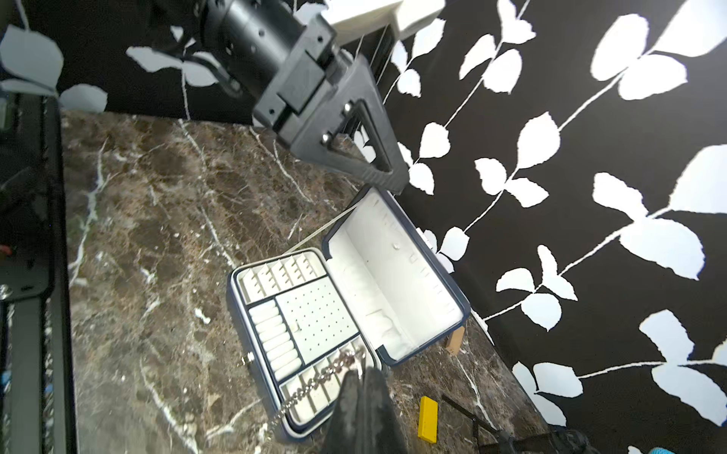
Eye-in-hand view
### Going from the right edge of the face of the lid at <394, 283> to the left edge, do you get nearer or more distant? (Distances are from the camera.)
More distant.

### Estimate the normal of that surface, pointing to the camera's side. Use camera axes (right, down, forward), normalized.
[-0.65, 0.00, -0.76]

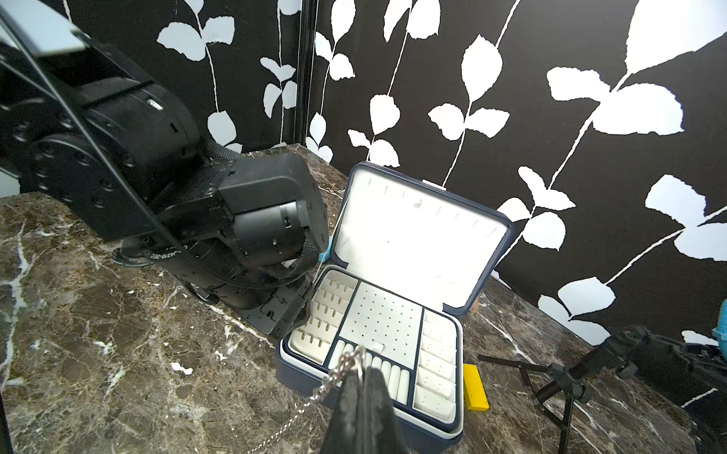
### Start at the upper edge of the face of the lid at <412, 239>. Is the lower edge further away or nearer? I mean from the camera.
Further away.

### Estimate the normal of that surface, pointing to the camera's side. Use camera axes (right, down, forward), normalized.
[-0.22, 0.33, -0.92]

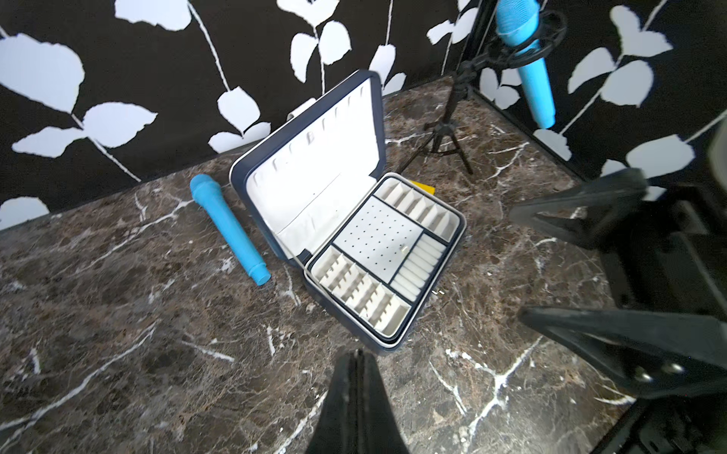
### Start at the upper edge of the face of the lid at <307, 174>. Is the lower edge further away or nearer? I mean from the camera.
Further away.

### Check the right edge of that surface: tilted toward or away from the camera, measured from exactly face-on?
Away.

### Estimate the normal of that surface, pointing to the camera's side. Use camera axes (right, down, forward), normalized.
[0.80, 0.35, -0.48]

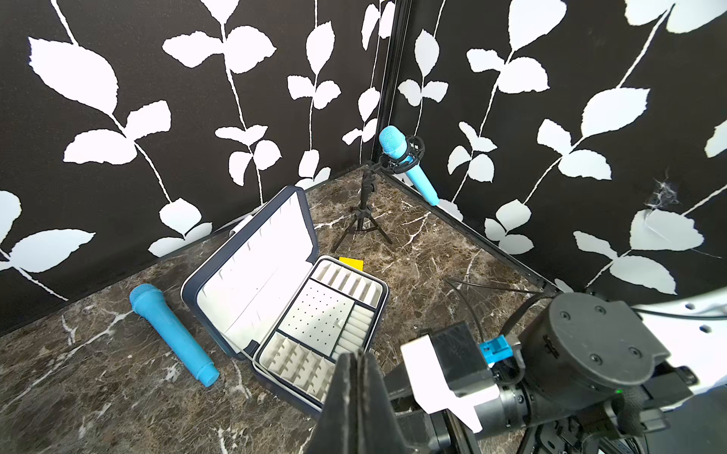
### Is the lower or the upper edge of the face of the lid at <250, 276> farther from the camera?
Lower.

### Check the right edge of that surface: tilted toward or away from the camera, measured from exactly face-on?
Away.

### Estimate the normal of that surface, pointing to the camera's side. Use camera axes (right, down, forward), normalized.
[0.92, 0.14, -0.37]

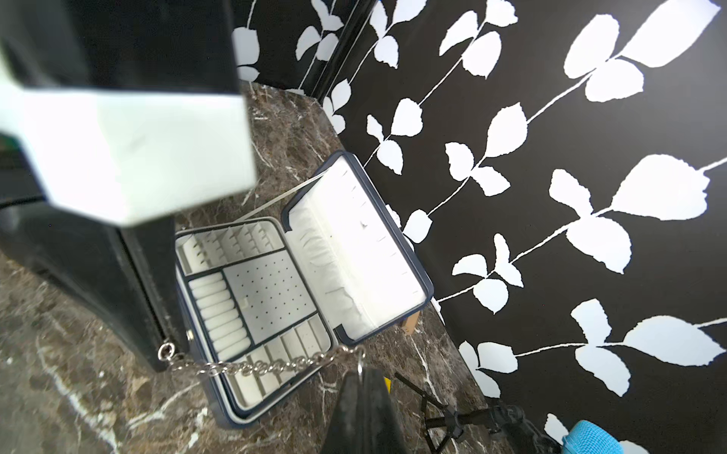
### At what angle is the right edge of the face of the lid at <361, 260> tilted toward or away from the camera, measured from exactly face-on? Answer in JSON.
{"direction": "toward", "degrees": 33}

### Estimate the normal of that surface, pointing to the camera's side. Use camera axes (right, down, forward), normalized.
[-0.53, 0.00, -0.85]

